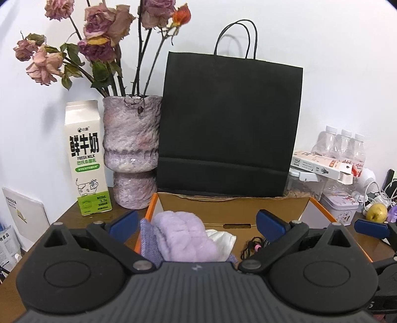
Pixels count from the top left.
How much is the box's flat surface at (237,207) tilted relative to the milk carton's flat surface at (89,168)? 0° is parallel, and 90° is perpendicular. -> 33 degrees
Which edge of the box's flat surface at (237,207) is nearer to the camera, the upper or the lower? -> Upper
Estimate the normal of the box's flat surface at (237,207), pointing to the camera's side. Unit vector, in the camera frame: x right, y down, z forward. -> x=0.03, y=0.35, z=-0.94
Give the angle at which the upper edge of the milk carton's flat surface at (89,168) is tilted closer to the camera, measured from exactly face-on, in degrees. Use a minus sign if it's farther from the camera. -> 19
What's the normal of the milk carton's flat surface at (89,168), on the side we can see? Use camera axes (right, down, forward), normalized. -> x=0.57, y=0.29, z=-0.77
